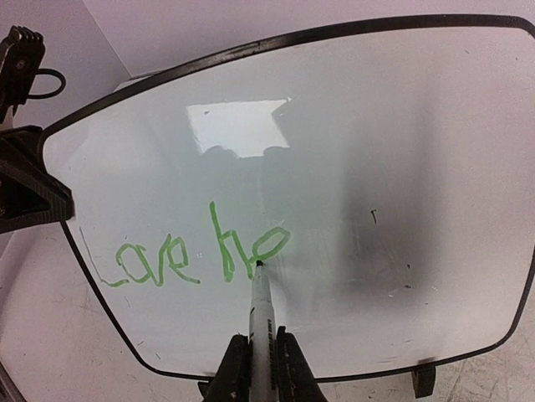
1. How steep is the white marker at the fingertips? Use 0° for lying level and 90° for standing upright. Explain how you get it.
Ends: upper (258,260); lower (265,401)
Axis, lower to upper (right, down, forward): x=-0.05, y=-0.17, z=0.98
Up: x=-0.28, y=-0.55, z=-0.78
Result: 42 degrees.
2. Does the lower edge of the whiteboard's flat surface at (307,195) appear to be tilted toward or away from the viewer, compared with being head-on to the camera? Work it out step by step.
Normal (right, down, forward): x=-0.15, y=0.37, z=-0.92
Result: Away.
